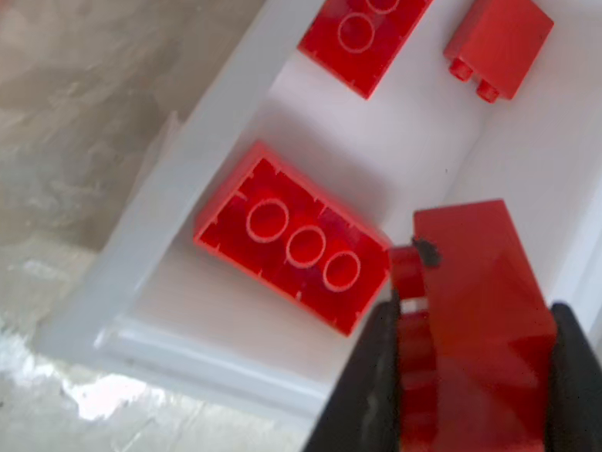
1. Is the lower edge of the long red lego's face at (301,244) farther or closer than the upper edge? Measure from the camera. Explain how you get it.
Normal (right, down, forward): x=0.15, y=0.32, z=-0.93
Result: farther
